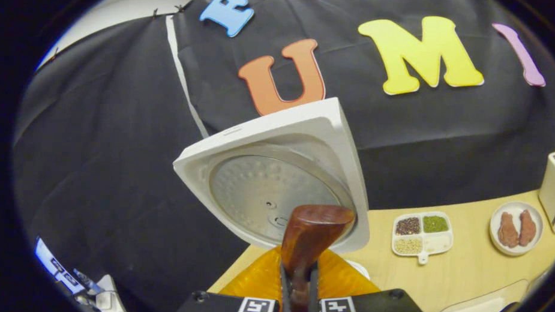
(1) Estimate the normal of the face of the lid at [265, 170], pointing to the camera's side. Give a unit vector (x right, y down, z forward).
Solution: [-0.35, 0.52, -0.78]
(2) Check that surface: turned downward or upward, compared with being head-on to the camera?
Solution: down
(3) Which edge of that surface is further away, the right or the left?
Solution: left
